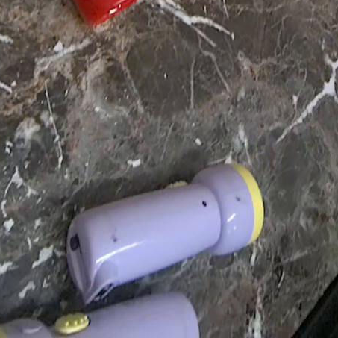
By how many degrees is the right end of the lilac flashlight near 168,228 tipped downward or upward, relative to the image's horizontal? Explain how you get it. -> Ends: right 261,195; left 68,263
Result: Up by 19°.
